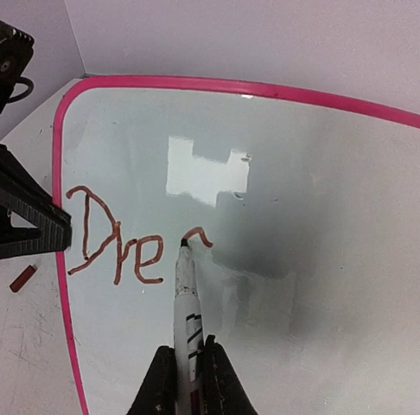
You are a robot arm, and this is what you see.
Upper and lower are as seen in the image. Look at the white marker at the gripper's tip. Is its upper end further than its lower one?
yes
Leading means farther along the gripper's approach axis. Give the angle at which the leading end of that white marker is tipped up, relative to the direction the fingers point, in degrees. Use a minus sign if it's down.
1
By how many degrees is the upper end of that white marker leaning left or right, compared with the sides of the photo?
left by 3 degrees
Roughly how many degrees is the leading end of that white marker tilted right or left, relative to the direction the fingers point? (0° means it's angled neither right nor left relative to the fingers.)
left by 2 degrees
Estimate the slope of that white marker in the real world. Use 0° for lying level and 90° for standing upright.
26 degrees
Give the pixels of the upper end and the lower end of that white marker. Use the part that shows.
(183, 239) and (192, 414)
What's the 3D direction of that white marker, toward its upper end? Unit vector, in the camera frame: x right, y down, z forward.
[-0.10, -0.45, 0.89]
